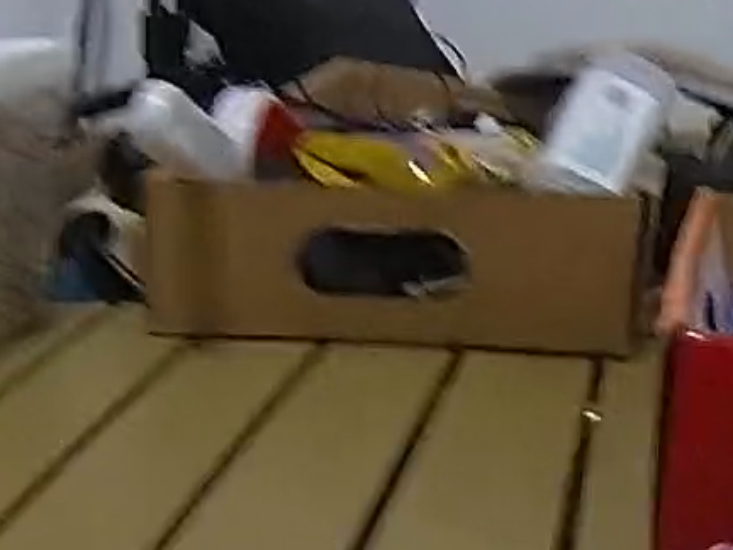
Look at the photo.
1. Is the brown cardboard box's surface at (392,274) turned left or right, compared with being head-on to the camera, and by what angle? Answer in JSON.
{"direction": "left", "degrees": 11}
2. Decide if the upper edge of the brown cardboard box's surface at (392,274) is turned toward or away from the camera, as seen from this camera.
Toward.
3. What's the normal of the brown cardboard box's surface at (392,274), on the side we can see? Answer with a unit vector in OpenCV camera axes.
x=-0.21, y=0.28, z=-0.94
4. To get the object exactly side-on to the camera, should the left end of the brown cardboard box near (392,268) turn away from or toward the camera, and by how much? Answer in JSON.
{"turn": "toward", "degrees": 10}
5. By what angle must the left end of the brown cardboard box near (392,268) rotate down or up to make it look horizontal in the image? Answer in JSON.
{"turn": "down", "degrees": 4}
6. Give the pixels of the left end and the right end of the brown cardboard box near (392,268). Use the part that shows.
(142,255) and (644,290)
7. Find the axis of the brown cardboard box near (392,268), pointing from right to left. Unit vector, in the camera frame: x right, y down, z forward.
x=-0.98, y=-0.09, z=0.19
